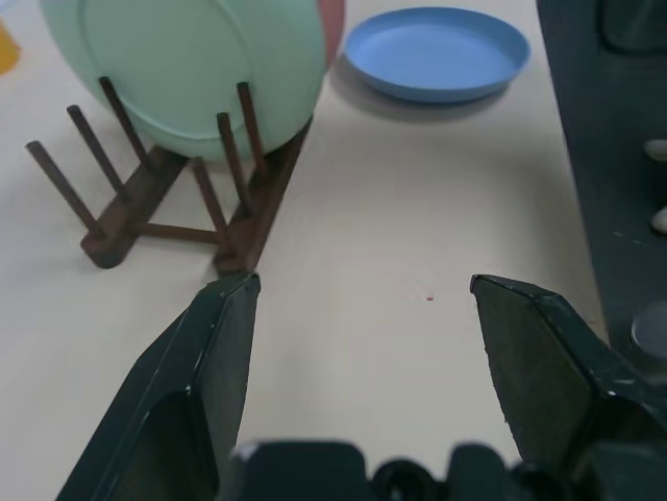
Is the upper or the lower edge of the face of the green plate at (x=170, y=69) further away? Lower.
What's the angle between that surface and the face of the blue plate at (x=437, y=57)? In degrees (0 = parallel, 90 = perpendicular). 86°.
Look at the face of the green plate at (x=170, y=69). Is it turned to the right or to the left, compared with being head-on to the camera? Left.
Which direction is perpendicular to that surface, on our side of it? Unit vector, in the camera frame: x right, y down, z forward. (-0.15, 0.75, -0.64)
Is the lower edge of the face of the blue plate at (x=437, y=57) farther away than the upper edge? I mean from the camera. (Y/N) N
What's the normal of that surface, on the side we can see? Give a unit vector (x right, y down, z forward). (-0.06, -0.59, -0.80)
